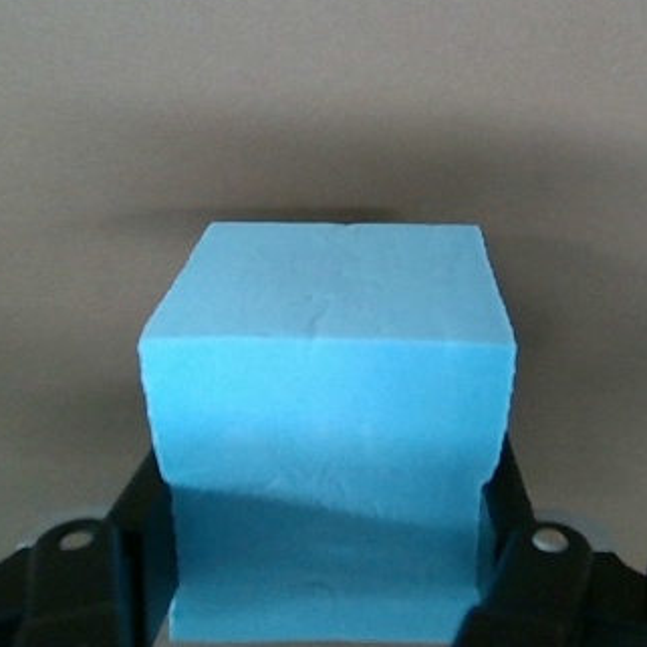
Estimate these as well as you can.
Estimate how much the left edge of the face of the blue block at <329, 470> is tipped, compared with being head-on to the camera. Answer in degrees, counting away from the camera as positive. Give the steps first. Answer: Normal (right, down, forward): [-0.05, 0.46, -0.89]
Result: 3
